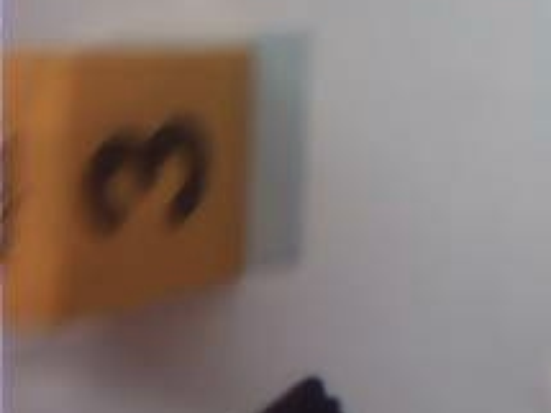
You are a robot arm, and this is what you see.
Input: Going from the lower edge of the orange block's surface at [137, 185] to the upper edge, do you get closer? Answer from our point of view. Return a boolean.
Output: true
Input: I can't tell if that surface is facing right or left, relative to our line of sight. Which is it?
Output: right
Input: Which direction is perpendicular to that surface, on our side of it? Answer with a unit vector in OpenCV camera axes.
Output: x=0.76, y=0.10, z=-0.64
